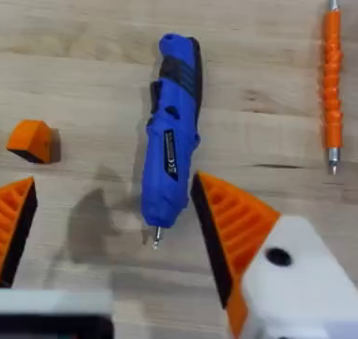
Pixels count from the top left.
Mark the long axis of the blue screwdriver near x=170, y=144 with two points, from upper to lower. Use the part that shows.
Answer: x=184, y=33 and x=157, y=249
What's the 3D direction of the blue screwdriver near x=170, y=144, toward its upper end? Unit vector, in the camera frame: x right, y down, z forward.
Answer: x=0.11, y=-0.97, z=0.20
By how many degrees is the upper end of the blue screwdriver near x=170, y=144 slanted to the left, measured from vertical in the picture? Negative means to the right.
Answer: -7
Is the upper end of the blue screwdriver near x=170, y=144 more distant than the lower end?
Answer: yes
